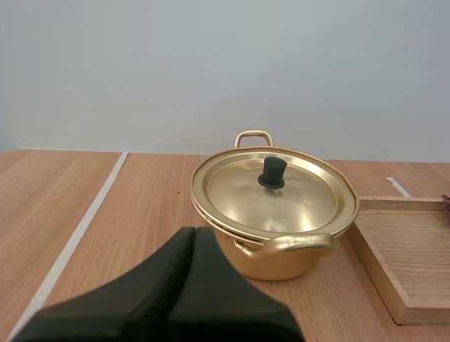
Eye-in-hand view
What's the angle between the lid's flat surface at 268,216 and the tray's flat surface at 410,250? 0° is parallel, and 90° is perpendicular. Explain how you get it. Normal (right, down, forward): [0.05, -0.84, -0.54]
Other normal: [0.04, -0.86, -0.51]
Result: 2°
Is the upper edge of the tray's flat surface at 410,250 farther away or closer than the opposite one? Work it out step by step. Normal (right, down, forward): [0.04, -0.86, -0.51]
Result: farther away
